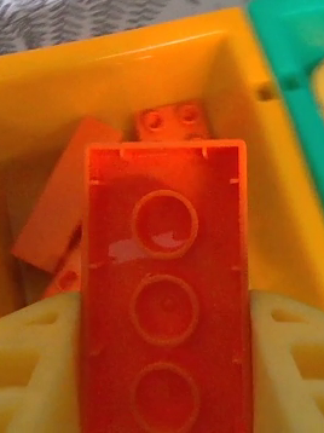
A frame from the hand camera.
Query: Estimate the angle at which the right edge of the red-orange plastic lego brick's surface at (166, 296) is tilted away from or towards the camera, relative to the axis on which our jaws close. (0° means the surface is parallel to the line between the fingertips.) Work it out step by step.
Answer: Normal (right, down, forward): [-0.07, -0.05, -1.00]
Line between the fingertips: [1.00, -0.02, 0.00]
Result: 4 deg towards the camera
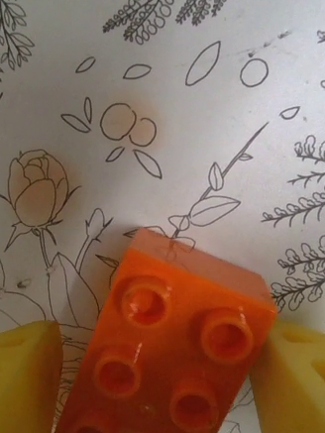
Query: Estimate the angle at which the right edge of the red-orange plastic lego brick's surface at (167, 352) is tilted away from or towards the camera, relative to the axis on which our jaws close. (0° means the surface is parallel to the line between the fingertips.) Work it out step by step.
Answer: Normal (right, down, forward): [-0.09, 0.20, -0.98]
Line between the fingertips: [1.00, -0.02, 0.03]
Result: 7 deg towards the camera
